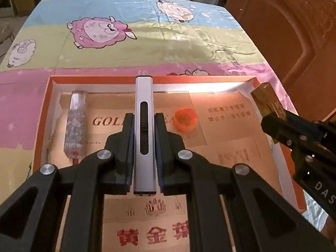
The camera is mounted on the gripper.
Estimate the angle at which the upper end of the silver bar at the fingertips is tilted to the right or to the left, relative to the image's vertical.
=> 0°
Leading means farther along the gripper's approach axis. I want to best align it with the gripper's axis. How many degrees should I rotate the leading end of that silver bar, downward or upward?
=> turn it 26° downward
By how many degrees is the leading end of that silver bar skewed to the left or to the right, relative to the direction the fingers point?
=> 0°
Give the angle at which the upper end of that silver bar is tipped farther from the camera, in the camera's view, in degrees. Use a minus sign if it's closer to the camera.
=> 31
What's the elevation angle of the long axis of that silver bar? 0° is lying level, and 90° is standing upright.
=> 4°
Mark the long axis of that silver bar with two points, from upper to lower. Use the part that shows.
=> (x=144, y=76) and (x=144, y=195)
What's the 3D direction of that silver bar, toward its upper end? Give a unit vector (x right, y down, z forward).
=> [-0.08, -0.85, 0.51]
